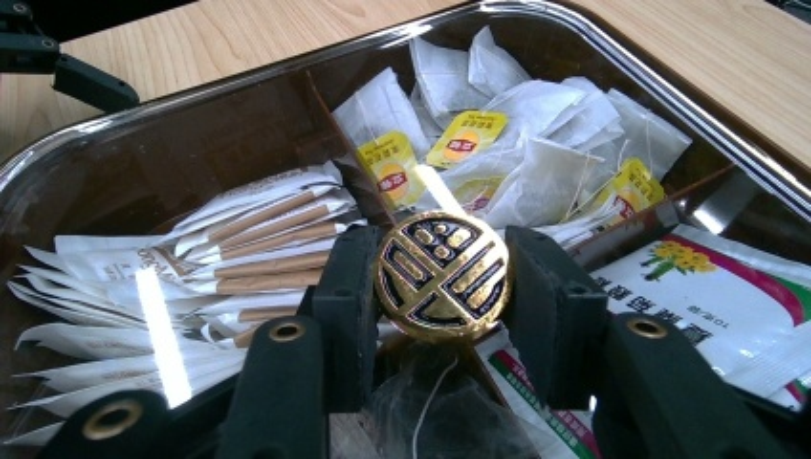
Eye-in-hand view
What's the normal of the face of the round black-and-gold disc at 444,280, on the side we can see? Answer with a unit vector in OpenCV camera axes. x=-0.06, y=-0.54, z=-0.84
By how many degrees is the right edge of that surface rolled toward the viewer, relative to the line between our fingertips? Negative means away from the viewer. 4
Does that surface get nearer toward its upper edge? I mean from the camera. no
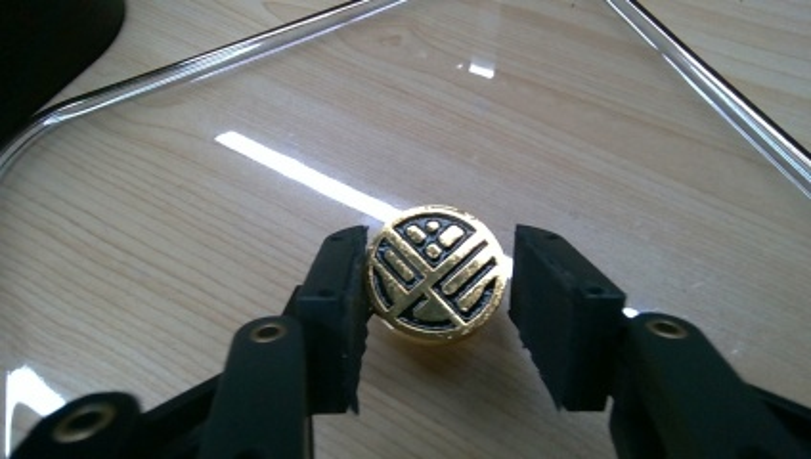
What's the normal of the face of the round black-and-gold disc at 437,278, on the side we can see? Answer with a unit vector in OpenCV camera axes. x=-0.09, y=-0.38, z=-0.92
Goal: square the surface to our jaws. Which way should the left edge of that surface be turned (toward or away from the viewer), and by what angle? turn it toward the viewer by 5°
